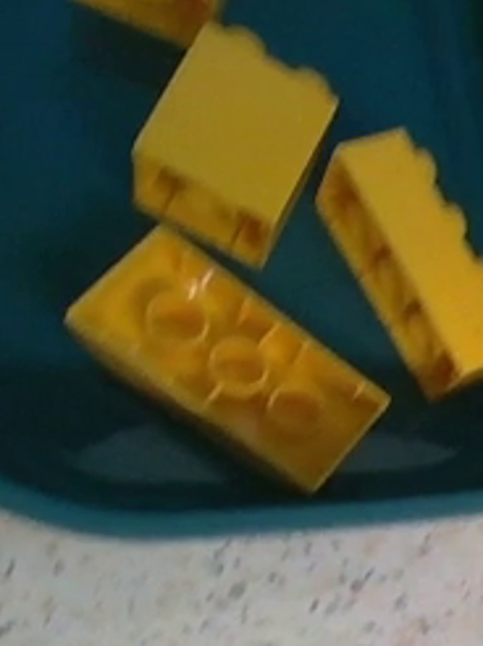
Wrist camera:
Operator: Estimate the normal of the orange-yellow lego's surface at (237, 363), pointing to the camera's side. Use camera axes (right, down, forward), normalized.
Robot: x=0.09, y=-0.29, z=-0.95
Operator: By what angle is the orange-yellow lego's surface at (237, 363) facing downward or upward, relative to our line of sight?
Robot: 15 degrees up
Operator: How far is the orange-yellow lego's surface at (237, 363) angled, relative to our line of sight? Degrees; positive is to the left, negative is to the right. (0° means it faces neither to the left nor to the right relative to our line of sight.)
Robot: -5
